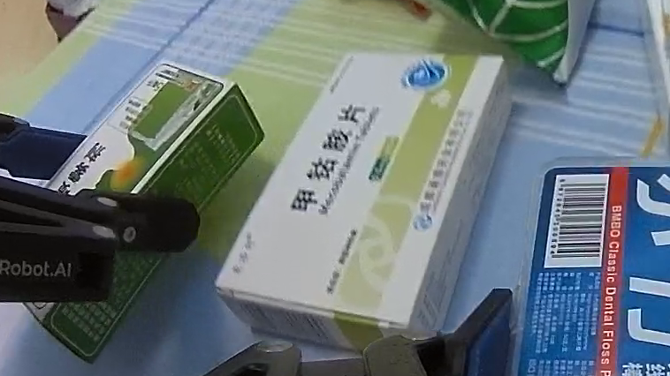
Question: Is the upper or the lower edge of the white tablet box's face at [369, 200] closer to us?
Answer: the lower edge

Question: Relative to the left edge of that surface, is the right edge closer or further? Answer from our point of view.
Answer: closer

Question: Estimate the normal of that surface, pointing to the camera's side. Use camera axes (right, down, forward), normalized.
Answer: x=-0.32, y=-0.65, z=-0.69

